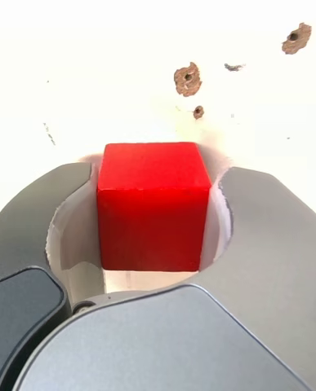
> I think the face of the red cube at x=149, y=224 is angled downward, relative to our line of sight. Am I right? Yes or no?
yes
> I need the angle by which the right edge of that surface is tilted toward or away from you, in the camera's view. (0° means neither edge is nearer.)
away by 4°
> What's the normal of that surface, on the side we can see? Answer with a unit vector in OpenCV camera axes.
[0.08, 0.50, -0.86]
